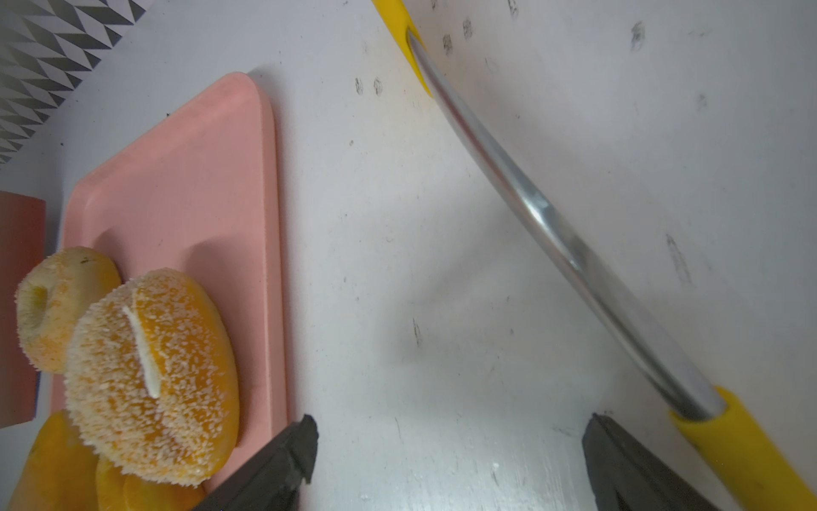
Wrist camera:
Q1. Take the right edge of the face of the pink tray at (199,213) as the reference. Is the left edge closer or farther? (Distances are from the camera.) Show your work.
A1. Normal (right, down, forward): x=-0.45, y=-0.14, z=-0.88
Result: farther

